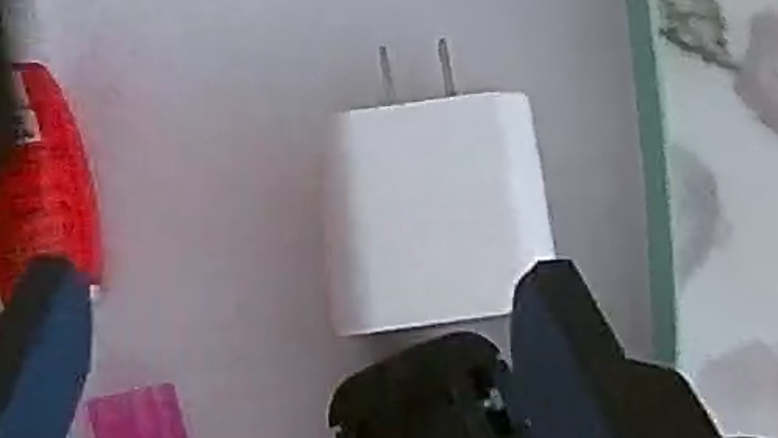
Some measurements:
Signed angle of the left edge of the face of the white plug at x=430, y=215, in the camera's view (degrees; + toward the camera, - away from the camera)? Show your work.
Normal (right, down, forward): x=-0.06, y=-0.14, z=-0.99
Result: -1
